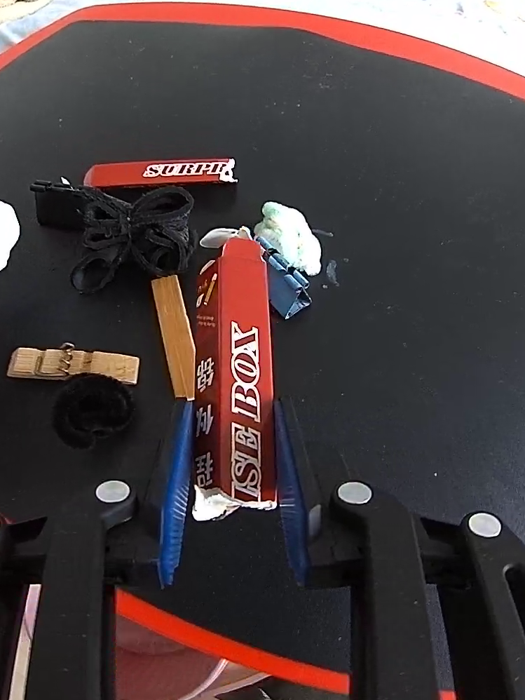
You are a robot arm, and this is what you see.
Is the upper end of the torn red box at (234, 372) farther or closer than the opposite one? Farther
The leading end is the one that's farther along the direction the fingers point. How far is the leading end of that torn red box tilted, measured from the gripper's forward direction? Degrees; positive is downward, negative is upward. -45
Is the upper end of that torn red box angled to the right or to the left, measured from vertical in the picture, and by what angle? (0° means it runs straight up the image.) 1° to the right
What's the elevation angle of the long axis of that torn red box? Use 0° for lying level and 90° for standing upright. 4°
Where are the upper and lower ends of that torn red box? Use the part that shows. (235, 235) and (232, 508)
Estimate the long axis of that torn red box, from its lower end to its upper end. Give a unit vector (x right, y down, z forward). x=-0.02, y=-0.91, z=0.41
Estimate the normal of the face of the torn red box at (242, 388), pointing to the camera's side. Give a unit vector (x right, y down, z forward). x=0.31, y=-0.40, z=-0.86
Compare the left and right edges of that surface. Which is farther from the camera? The right edge
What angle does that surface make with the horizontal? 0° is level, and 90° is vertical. 17°
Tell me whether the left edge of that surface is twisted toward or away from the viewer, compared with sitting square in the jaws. Toward the viewer
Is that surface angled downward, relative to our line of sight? No
